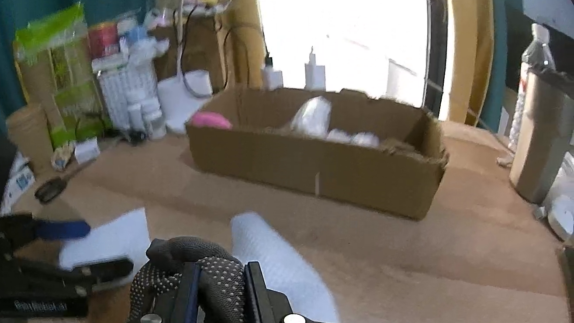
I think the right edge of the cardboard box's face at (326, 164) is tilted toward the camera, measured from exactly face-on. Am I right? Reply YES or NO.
YES
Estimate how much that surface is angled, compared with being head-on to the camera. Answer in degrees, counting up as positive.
-41
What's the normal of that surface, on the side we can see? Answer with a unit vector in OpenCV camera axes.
x=-0.33, y=0.63, z=-0.70
